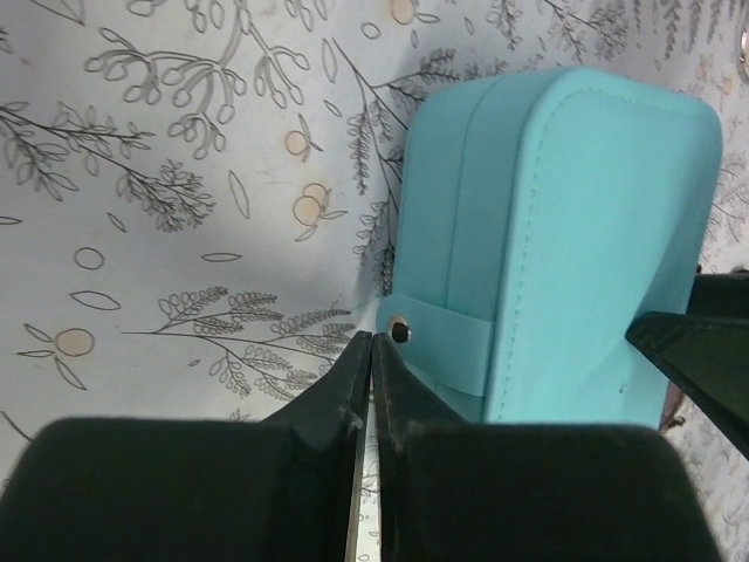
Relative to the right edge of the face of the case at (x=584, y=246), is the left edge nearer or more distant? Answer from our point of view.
nearer
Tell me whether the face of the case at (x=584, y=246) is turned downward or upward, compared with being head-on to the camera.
down
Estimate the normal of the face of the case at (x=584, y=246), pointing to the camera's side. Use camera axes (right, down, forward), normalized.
x=0.52, y=0.23, z=-0.82
